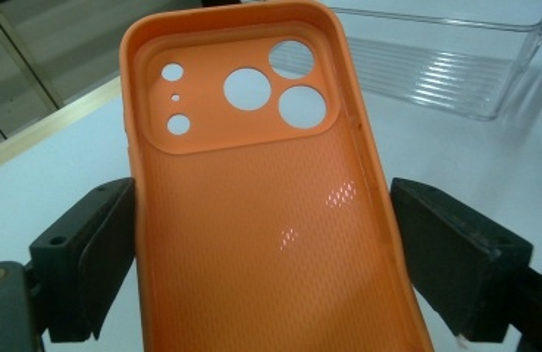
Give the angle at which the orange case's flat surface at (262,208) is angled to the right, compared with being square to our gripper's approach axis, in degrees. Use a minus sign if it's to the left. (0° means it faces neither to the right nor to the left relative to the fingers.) 0
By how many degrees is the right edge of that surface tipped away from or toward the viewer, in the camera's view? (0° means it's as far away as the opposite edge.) Away by 6 degrees
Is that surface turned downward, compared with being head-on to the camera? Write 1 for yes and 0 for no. 0
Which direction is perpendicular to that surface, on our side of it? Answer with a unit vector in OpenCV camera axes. [0.12, -0.25, -0.96]
